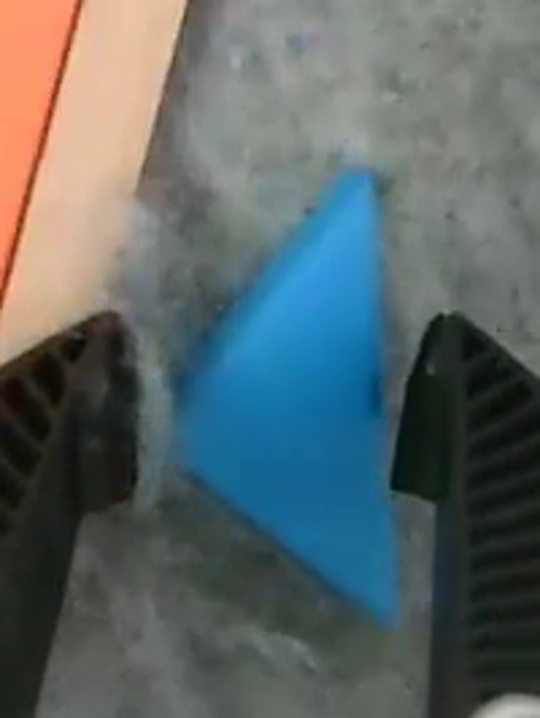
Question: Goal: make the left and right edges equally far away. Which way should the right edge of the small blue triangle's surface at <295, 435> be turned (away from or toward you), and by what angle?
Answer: Turn it 15 degrees toward me

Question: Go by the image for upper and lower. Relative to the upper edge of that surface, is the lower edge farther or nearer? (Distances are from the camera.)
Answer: Farther

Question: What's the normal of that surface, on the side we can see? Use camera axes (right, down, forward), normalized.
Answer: x=0.23, y=0.23, z=-0.94

